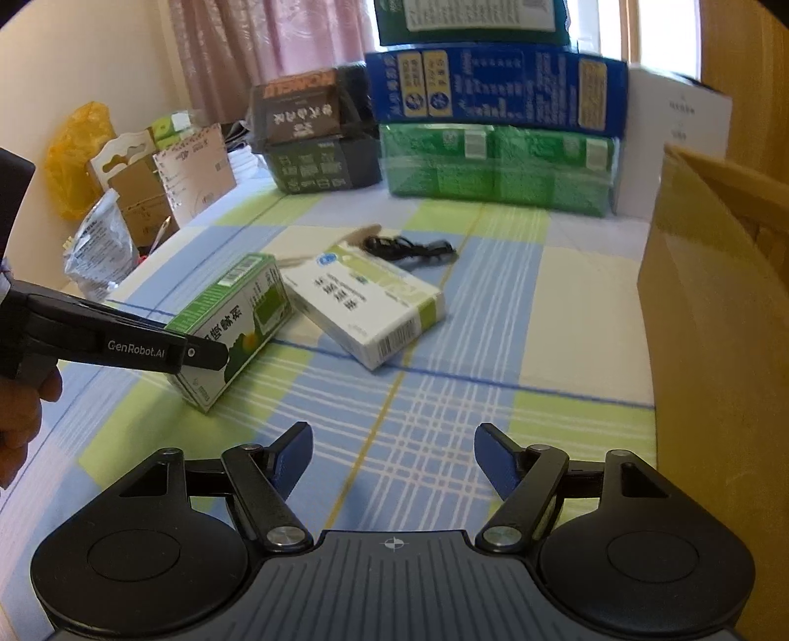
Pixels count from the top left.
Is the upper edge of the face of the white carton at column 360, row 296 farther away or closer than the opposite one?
Farther away
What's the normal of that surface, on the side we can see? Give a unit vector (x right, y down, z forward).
(-0.13, -0.74, -0.66)
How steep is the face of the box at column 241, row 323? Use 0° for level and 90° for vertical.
88 degrees
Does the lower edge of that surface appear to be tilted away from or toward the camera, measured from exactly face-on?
Away
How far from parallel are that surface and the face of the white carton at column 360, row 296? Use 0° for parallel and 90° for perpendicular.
88 degrees
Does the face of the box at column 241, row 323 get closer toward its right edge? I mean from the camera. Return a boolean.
False
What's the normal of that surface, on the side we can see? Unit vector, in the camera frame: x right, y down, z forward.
(0.88, 0.18, -0.43)
